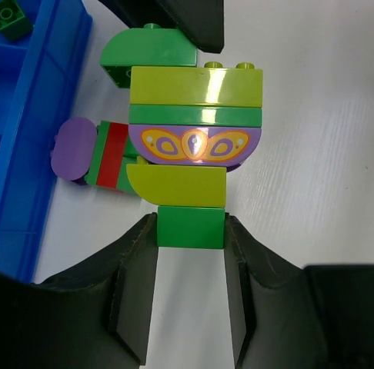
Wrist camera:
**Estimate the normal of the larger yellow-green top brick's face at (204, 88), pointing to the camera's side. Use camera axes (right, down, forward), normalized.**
(-0.06, -0.07, -1.00)

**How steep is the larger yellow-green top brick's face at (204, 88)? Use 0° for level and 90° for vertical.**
6°

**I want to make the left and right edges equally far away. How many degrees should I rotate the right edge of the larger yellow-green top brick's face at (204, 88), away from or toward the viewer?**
0°

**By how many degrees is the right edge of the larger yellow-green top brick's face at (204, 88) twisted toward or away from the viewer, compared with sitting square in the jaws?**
0°

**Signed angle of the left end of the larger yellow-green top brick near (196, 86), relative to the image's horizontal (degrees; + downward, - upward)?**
0

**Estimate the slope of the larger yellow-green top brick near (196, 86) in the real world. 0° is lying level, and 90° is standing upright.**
1°

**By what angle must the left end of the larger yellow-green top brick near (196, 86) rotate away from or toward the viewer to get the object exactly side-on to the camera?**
Turn it toward the viewer by 2°

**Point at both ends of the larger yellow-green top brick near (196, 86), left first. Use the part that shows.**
(129, 86) and (262, 86)

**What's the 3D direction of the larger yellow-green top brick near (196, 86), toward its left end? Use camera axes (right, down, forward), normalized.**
(-1.00, -0.01, 0.07)

